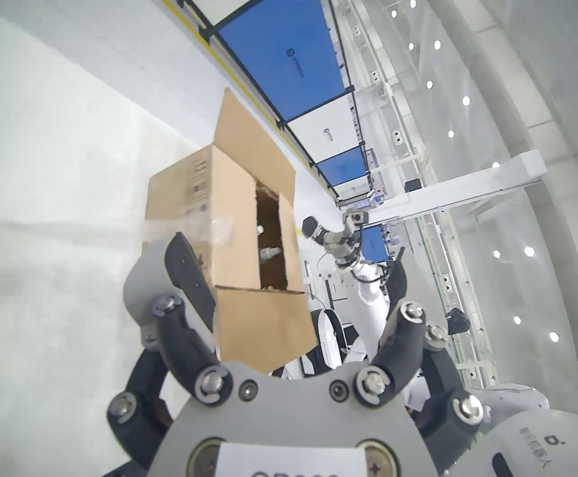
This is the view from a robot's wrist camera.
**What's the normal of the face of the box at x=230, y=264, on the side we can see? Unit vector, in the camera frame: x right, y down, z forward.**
[0.87, -0.27, -0.42]

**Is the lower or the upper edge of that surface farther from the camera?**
Upper.

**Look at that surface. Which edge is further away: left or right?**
Right.

